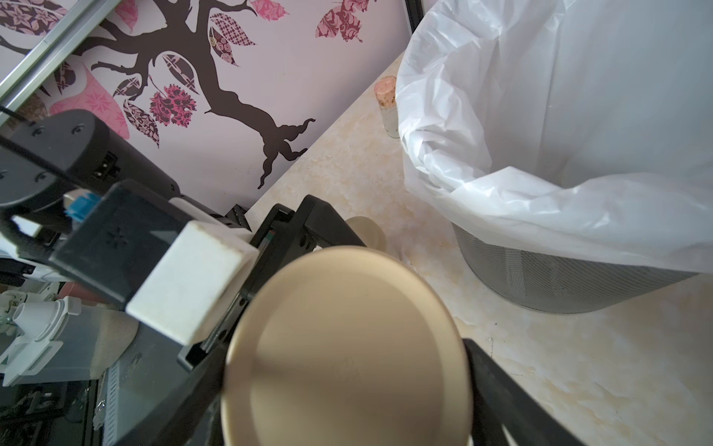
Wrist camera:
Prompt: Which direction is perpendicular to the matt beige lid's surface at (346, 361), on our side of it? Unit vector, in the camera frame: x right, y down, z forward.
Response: [0.00, -0.25, -0.97]

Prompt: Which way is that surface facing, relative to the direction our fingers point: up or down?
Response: Up.

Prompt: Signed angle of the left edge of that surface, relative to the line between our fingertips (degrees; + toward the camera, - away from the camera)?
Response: -2

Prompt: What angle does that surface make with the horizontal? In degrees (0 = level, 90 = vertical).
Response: 27°.

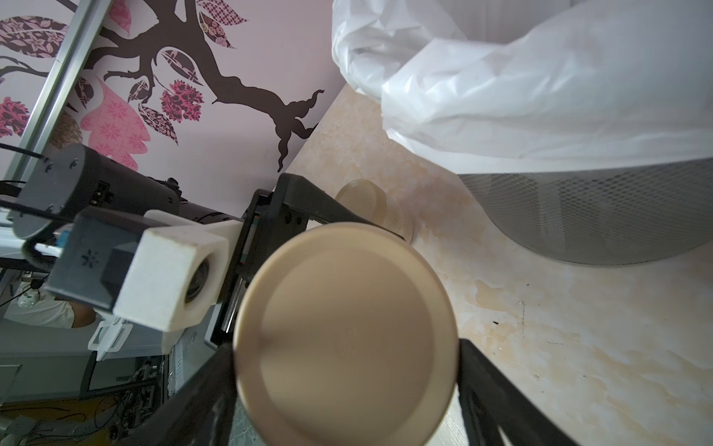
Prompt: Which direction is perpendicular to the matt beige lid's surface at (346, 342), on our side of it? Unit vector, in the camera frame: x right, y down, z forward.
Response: [0.03, -0.13, -0.99]

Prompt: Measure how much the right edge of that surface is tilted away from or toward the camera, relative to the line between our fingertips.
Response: 0°.

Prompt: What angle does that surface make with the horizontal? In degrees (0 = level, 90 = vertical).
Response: 41°.

